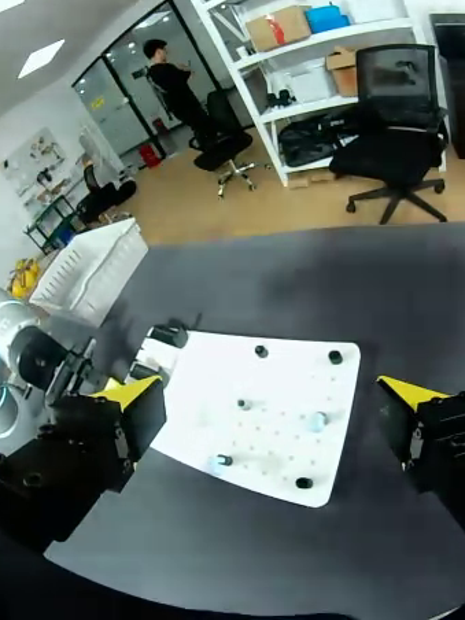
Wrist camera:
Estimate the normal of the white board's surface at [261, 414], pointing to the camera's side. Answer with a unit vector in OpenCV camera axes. [-0.47, -0.56, -0.68]
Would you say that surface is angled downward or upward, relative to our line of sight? Up
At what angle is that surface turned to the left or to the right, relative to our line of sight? 25 degrees left
